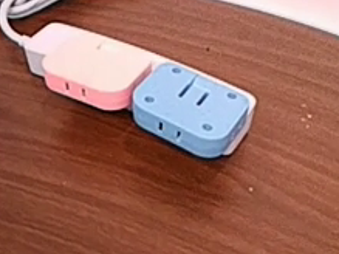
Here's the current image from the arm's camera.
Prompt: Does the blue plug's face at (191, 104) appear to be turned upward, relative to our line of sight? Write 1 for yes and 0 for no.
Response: 1

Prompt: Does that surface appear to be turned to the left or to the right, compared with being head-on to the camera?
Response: to the right

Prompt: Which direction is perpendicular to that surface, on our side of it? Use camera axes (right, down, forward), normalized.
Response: [0.08, -0.72, -0.69]

